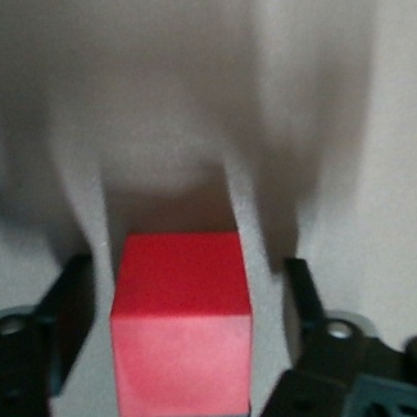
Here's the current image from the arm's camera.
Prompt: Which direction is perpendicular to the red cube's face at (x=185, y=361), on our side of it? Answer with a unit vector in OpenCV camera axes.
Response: x=0.03, y=0.46, z=-0.89

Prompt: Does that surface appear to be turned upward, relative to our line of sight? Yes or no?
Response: No.

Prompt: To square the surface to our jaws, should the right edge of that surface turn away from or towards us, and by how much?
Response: Turn it towards us by 3 degrees.

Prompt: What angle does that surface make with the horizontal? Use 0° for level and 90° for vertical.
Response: 6 degrees.

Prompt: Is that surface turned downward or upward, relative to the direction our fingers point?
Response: Down.

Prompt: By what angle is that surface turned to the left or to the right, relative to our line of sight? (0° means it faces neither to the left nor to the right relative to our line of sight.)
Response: 0 degrees.

